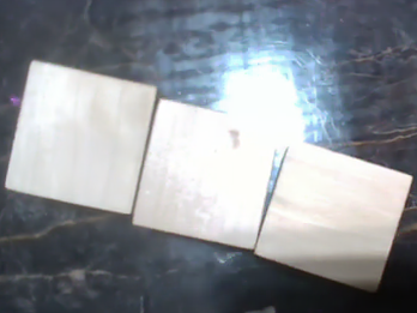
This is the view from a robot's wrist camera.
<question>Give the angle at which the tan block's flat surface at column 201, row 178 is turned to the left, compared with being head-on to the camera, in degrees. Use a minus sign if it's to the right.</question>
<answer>5</answer>
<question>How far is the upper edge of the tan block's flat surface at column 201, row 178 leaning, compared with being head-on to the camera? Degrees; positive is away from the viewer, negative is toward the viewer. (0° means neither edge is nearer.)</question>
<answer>1</answer>
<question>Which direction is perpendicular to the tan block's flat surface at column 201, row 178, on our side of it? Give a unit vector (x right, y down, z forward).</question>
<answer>x=-0.07, y=-0.06, z=-1.00</answer>
